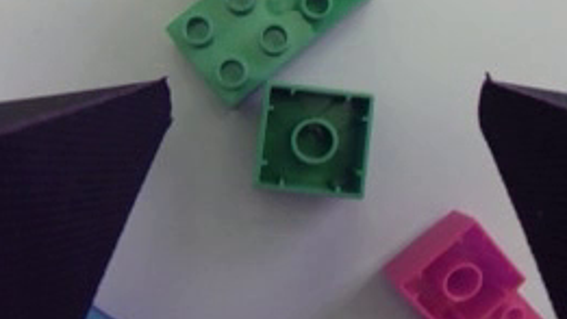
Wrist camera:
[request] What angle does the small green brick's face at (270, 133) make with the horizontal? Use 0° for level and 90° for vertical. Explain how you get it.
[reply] Normal (right, down, forward): x=0.03, y=0.10, z=-0.99
Up: x=0.02, y=0.10, z=-1.00
Result: 0 deg
